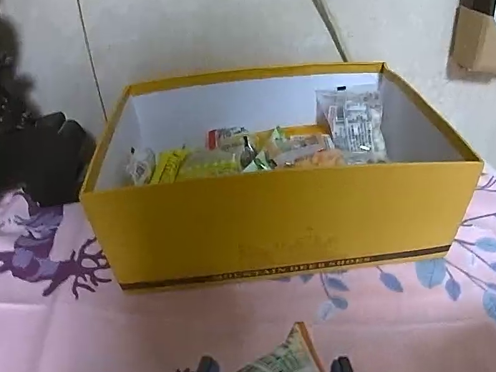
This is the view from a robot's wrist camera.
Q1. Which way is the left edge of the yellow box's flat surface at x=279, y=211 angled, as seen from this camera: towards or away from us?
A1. Towards us.

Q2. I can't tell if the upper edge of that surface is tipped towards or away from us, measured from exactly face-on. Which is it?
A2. Towards us.

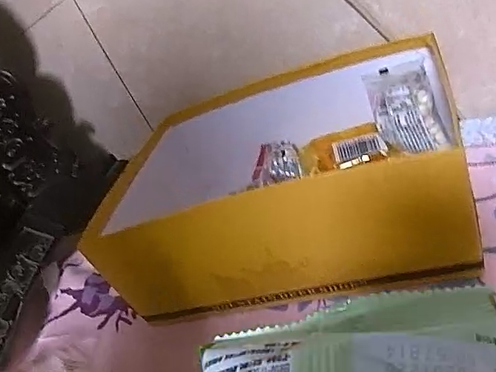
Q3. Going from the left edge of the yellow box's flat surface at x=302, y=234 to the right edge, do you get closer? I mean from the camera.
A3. Yes.

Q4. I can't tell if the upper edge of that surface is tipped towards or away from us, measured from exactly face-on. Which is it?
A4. Towards us.

